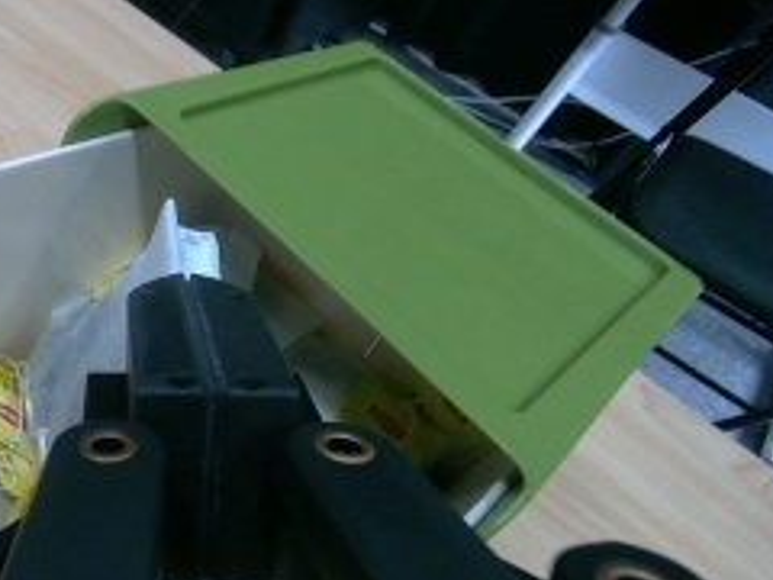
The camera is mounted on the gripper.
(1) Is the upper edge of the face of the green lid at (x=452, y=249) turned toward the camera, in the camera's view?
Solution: no
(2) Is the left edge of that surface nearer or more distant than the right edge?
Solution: nearer
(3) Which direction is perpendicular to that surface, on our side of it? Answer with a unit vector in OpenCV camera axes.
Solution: (0.49, -0.67, -0.56)
